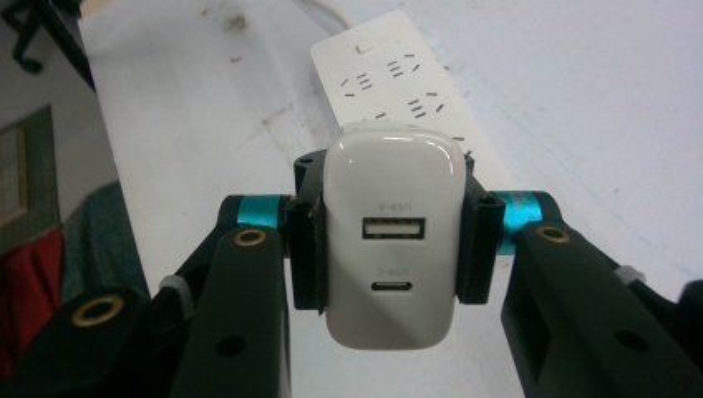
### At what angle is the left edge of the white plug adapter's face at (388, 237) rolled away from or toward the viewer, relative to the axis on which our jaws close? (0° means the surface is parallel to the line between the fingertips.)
Away by 2 degrees.

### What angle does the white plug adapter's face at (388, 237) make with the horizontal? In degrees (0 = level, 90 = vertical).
40 degrees.

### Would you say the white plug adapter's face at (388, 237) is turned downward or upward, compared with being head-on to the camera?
Down.

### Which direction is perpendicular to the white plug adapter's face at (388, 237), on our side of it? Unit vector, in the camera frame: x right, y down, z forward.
(-0.03, 0.25, -0.97)

